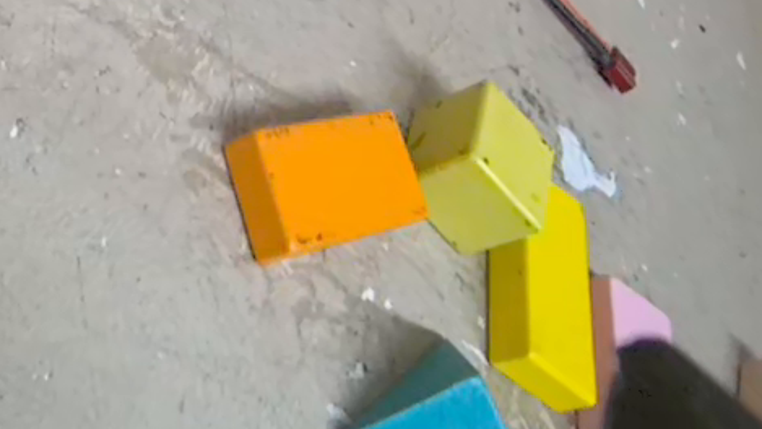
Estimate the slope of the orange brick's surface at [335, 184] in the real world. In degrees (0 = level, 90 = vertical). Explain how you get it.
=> Normal (right, down, forward): x=0.74, y=-0.24, z=-0.63
Up: x=0.74, y=-0.27, z=-0.62
Result: 2°.
